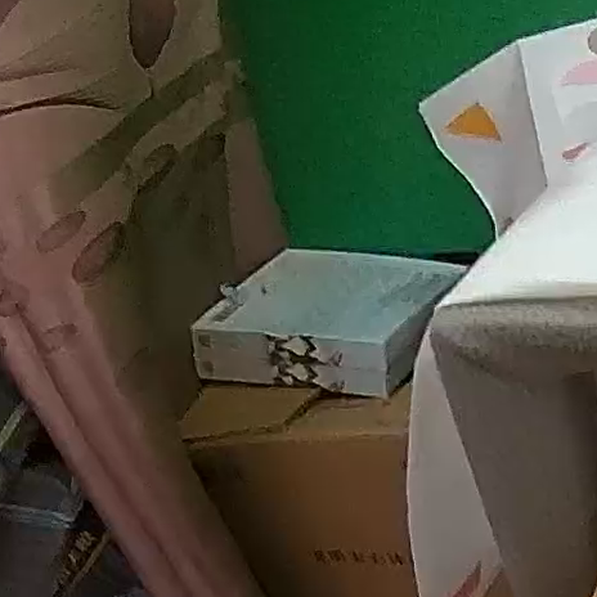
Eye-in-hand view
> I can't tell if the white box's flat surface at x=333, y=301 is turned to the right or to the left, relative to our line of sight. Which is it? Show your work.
Normal (right, down, forward): (-0.18, -0.86, -0.48)
Result: to the left
